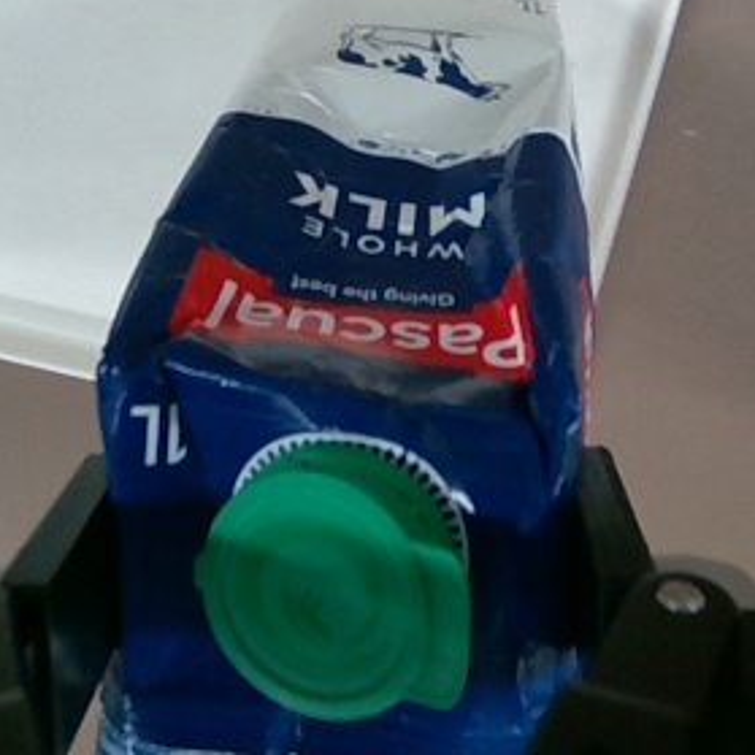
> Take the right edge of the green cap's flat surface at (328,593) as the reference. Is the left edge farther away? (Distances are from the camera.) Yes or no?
yes
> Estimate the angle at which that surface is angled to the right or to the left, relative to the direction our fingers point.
left by 10 deg
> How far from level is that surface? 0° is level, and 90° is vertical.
10 deg
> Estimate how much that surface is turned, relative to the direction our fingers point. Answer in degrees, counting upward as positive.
-2
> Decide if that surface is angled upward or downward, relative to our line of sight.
down
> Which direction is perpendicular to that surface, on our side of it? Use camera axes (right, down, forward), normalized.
x=-0.20, y=0.39, z=-0.90
